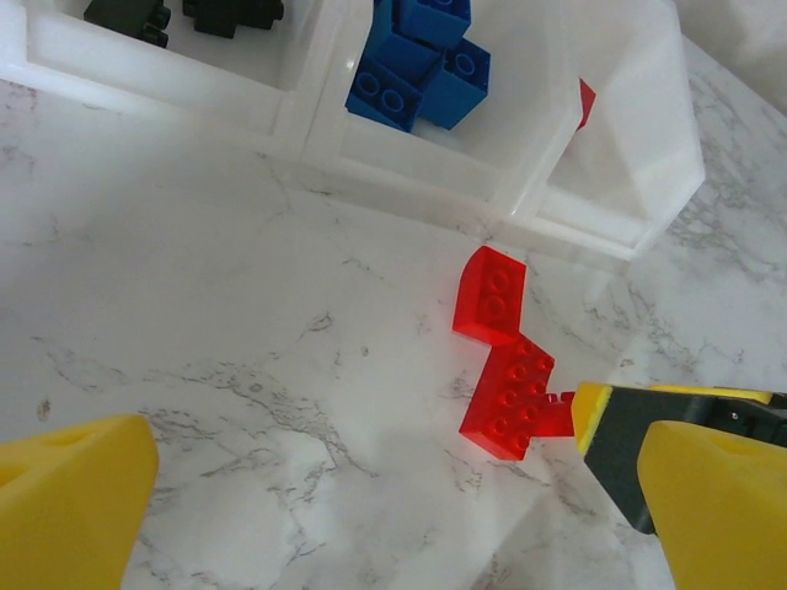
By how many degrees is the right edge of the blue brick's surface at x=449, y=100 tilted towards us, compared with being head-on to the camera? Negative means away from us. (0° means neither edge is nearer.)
6
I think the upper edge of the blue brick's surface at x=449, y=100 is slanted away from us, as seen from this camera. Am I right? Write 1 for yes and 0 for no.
0
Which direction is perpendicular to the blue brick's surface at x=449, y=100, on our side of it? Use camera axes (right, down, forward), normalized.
(-0.12, 0.93, -0.34)
